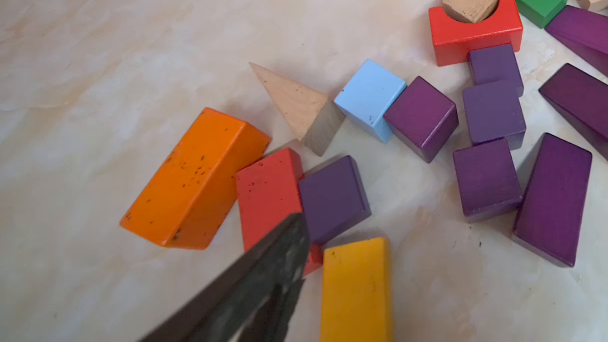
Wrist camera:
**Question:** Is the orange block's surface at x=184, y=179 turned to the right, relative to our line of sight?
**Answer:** No.

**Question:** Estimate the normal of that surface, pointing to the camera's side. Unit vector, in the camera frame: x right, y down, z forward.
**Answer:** [-0.41, -0.25, -0.88]

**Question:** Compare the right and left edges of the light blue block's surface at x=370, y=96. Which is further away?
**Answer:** The left edge.

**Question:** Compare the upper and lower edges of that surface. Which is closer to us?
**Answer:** The lower edge.

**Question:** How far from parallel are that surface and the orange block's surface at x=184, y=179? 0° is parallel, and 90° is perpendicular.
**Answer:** 1°.

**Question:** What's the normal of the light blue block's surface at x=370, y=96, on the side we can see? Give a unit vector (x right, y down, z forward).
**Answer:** [-0.42, -0.23, -0.88]

